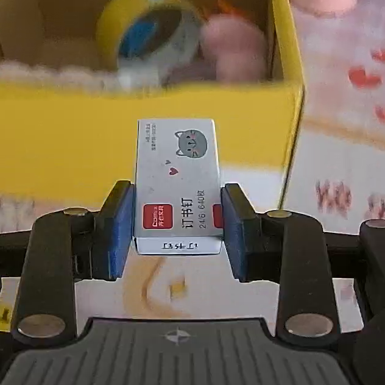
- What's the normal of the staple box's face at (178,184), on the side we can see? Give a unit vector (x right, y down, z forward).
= [0.05, -0.58, -0.81]
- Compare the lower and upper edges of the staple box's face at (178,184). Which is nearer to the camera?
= lower
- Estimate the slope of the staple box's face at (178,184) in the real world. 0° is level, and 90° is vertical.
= 4 degrees
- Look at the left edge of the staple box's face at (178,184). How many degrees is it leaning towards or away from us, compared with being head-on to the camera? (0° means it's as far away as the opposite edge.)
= 2 degrees towards
